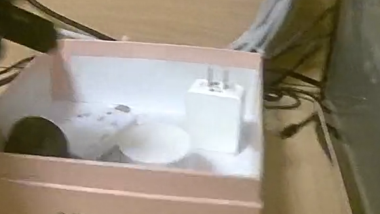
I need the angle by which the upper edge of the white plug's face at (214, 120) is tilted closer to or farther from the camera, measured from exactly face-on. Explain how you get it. Normal (right, down, forward): x=-0.32, y=0.35, z=-0.88
Result: 23 deg closer to the camera.
